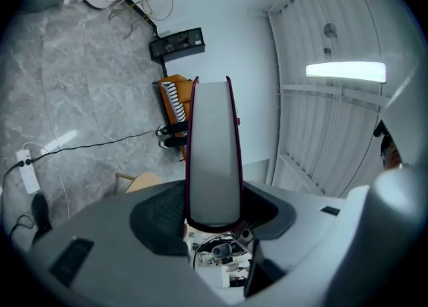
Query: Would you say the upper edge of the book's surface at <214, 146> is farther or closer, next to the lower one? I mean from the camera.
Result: farther
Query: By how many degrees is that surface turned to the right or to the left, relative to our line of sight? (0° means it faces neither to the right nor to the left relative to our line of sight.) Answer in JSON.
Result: {"direction": "left", "degrees": 2}
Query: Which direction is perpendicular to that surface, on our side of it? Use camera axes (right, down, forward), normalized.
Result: [-0.04, -0.13, -0.99]
